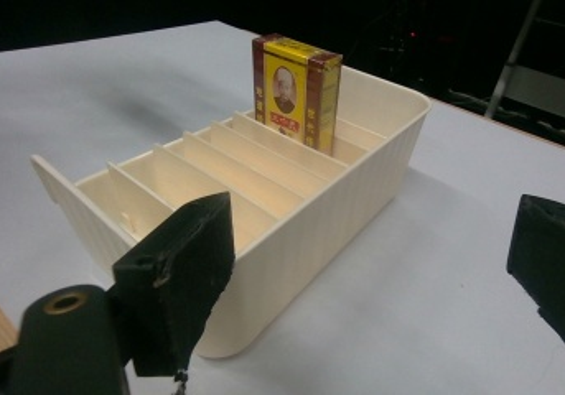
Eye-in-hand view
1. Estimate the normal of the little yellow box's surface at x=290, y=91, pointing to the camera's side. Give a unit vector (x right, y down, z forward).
x=-0.61, y=0.49, z=-0.62
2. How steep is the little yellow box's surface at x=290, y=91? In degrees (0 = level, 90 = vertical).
90°
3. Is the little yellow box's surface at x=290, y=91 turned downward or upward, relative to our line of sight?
Down
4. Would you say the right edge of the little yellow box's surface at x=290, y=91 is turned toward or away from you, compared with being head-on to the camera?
Toward
